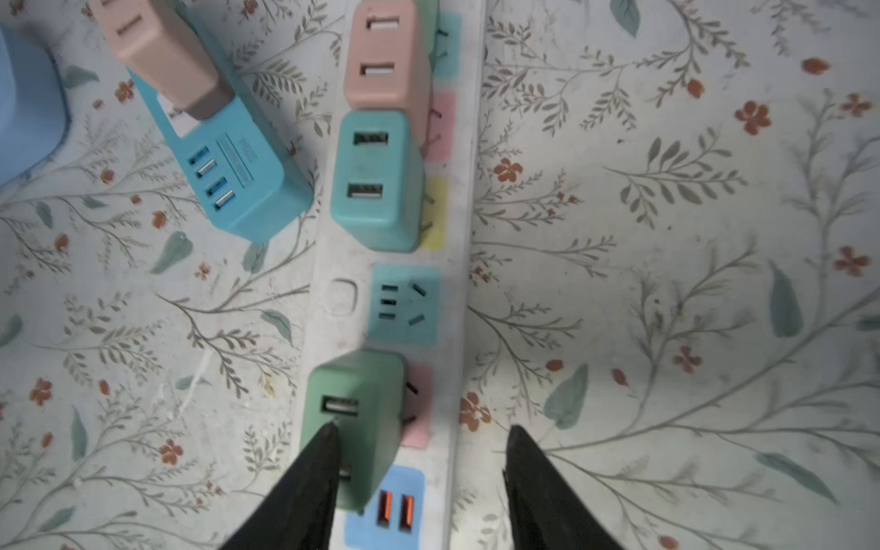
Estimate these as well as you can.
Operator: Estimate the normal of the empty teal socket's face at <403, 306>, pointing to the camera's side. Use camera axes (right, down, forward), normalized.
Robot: x=-0.09, y=-0.11, z=-0.99
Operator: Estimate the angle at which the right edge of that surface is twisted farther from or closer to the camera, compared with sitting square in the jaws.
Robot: Closer by 9°.
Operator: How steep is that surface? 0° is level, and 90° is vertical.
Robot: 0°.
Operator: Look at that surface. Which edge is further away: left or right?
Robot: Left.
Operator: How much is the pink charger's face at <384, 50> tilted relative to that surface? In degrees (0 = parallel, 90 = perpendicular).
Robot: 2°.
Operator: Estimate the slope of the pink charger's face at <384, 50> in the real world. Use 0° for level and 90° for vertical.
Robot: 1°.
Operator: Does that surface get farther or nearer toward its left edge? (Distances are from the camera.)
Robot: Farther.
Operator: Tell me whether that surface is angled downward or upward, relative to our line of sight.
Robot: Up.
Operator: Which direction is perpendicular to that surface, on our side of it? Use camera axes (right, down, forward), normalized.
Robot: x=-0.08, y=-0.14, z=-0.99
